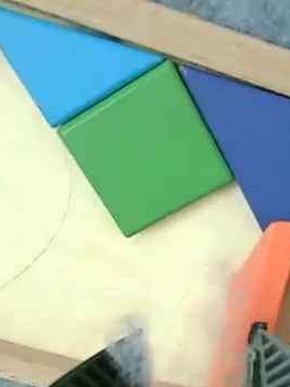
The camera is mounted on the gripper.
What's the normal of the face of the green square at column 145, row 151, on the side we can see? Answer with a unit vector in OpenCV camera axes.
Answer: [-0.10, 0.36, -0.93]
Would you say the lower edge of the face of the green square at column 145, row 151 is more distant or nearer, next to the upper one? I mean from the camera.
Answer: more distant
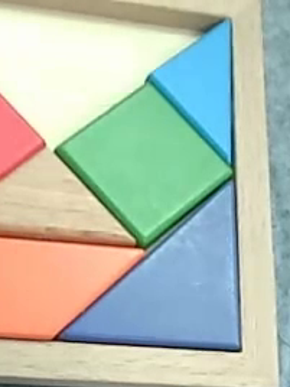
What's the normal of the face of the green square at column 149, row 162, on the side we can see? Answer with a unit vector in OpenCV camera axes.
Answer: [0.23, -0.46, -0.86]
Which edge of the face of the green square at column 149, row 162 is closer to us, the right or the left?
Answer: the left edge
